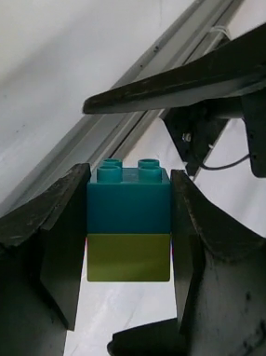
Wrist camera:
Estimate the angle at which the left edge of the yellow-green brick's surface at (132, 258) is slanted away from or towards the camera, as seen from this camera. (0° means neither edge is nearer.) 1 deg away.
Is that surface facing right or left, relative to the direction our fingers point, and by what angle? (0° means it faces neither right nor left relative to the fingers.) 2 deg right.
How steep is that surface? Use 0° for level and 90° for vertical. 50 deg.
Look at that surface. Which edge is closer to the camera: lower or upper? Upper.
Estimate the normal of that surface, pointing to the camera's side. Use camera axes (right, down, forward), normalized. [-0.01, 0.30, -0.95]
